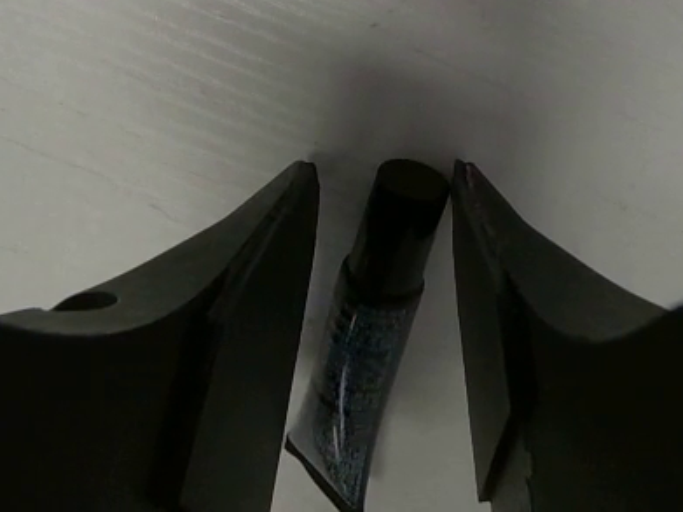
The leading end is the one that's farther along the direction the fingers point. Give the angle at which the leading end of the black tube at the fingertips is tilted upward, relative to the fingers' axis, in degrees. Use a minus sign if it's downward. 61
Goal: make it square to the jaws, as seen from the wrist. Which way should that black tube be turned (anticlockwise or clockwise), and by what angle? Turn it 17 degrees anticlockwise.
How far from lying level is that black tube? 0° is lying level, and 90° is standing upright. 3 degrees.
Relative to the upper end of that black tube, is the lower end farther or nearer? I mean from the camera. Farther.
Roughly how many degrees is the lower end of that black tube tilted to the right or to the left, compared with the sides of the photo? 17 degrees left.
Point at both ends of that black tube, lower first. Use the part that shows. (312,502) and (416,162)
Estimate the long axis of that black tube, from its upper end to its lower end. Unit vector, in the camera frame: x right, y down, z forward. [-0.21, 0.79, 0.57]
